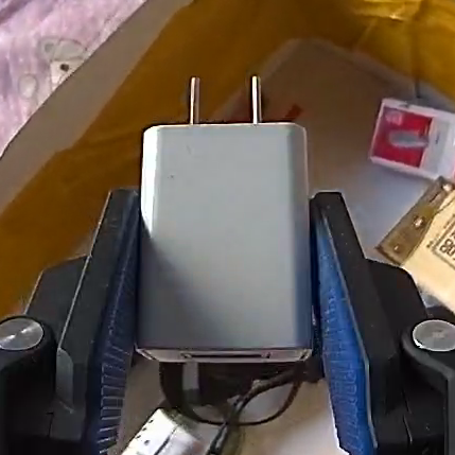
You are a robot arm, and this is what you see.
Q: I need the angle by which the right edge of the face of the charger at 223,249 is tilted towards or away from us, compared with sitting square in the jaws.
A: 4 degrees towards us
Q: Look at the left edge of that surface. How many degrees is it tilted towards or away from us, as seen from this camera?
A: 3 degrees away from us
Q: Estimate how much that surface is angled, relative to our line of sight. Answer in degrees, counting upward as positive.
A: 15
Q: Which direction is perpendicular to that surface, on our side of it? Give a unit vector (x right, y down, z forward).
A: (-0.05, -0.28, -0.96)
